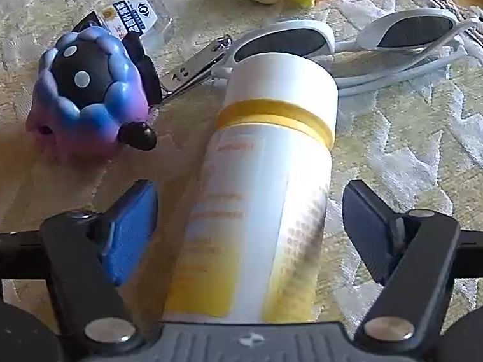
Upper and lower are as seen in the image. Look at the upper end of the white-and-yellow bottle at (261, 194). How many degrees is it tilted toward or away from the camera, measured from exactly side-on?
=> away by 28 degrees
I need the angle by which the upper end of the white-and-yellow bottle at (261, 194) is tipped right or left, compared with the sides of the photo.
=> right by 9 degrees
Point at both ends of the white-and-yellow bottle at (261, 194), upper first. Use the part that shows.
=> (281, 52) and (238, 335)
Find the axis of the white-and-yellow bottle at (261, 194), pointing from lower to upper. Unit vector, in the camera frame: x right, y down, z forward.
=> x=0.15, y=-0.88, z=0.45
